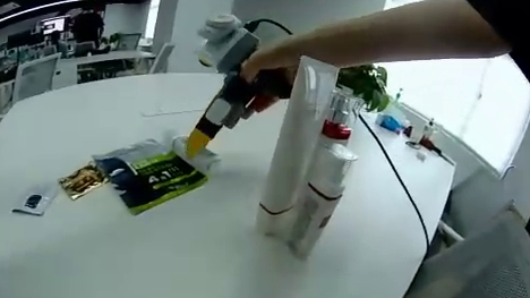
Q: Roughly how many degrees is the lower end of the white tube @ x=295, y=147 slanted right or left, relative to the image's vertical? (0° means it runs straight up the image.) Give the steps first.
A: Ends: lower x=267, y=233; upper x=320, y=61
Result: 17° left
